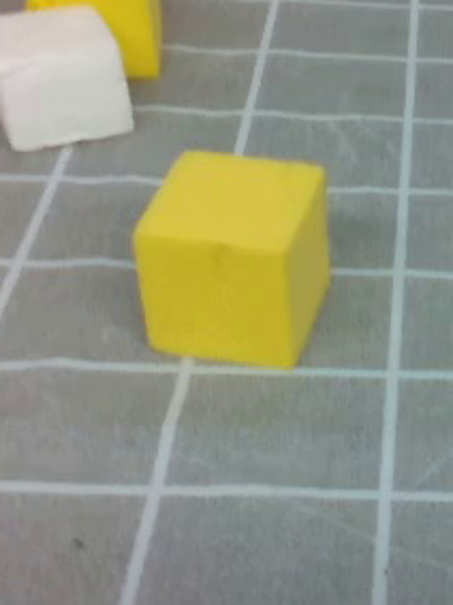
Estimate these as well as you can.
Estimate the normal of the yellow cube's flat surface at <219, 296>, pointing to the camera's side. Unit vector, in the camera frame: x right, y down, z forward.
x=-0.29, y=0.60, z=-0.75
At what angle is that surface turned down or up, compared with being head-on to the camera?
down by 38 degrees
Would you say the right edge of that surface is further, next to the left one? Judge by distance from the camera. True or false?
false
